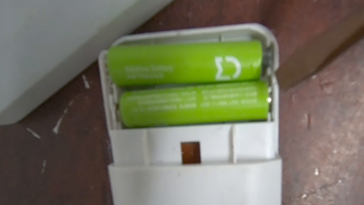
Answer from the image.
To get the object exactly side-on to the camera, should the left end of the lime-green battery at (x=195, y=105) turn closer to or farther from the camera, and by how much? turn it 8 deg closer to the camera
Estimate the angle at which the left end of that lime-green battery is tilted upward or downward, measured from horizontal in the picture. 4 deg down
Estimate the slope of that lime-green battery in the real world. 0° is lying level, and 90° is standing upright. 1 deg
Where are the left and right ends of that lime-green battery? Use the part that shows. (x=119, y=111) and (x=270, y=99)
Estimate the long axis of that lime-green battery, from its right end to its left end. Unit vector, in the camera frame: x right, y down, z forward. [-0.98, 0.08, 0.18]
